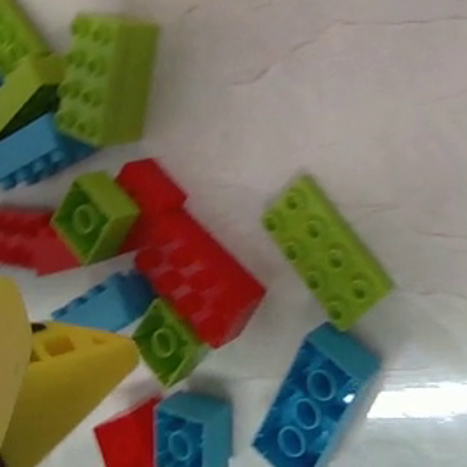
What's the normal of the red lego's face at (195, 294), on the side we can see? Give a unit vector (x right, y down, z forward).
x=-0.57, y=0.15, z=-0.81
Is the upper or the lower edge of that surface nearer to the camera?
upper
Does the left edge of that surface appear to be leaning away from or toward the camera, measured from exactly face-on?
away
